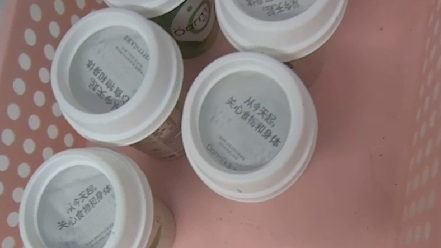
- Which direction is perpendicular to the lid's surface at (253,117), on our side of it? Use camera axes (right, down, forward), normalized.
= x=-0.24, y=-0.27, z=-0.93
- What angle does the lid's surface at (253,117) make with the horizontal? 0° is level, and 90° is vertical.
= 5 deg
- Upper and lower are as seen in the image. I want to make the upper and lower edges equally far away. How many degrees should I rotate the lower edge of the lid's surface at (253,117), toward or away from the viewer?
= Turn it 17 deg away from the viewer
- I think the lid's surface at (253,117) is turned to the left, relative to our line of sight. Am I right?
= Yes
